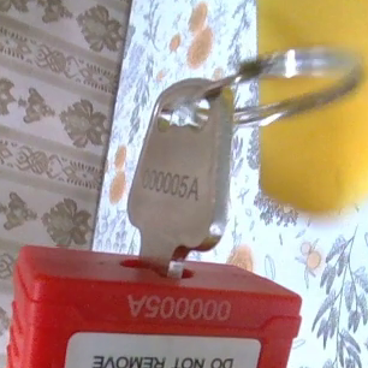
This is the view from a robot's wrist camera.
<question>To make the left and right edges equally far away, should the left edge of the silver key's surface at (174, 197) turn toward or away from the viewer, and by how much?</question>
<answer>turn it 45° toward the viewer</answer>
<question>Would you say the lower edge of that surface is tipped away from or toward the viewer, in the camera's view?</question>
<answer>toward</answer>
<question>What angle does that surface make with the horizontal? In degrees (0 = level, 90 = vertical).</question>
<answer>9°</answer>
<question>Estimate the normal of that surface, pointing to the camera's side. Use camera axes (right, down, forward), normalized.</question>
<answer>x=-0.67, y=-0.29, z=-0.68</answer>
